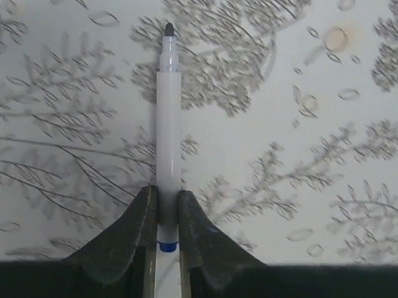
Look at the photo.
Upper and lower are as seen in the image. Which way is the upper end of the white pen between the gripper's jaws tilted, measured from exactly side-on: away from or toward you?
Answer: toward me
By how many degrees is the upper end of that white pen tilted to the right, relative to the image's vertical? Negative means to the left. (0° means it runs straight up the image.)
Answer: 1
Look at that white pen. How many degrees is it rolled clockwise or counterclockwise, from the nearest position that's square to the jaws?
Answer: clockwise by 1 degree
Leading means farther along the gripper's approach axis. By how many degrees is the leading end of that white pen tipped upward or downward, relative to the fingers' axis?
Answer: upward by 53 degrees
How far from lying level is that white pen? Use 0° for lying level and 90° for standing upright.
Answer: 2 degrees
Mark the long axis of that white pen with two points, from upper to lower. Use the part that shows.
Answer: (x=170, y=23) and (x=167, y=252)
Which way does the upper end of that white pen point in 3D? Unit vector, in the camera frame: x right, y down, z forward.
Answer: x=0.03, y=-0.98, z=-0.22
